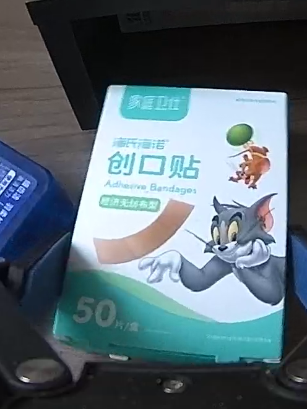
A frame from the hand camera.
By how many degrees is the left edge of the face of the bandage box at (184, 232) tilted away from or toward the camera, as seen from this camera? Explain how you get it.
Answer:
Normal (right, down, forward): (-0.11, -0.42, -0.90)
Result: away from the camera by 3°
